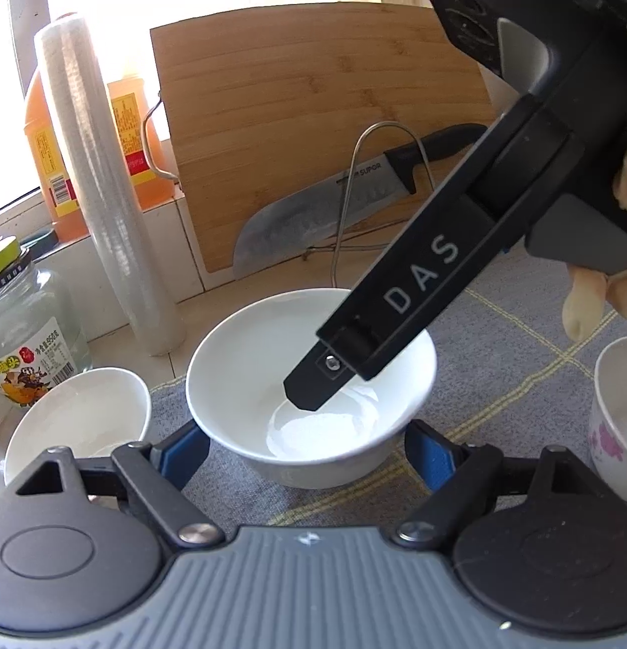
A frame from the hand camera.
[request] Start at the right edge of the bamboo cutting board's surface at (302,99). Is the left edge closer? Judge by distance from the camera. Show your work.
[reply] Normal (right, down, forward): x=0.27, y=0.18, z=-0.95
Result: yes
